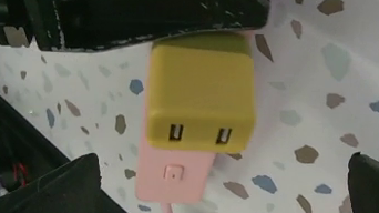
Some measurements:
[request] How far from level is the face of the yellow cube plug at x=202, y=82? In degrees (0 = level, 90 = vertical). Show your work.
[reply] Normal (right, down, forward): x=0.10, y=-0.53, z=-0.84
Up: x=-0.62, y=0.35, z=-0.70
Result: 70°
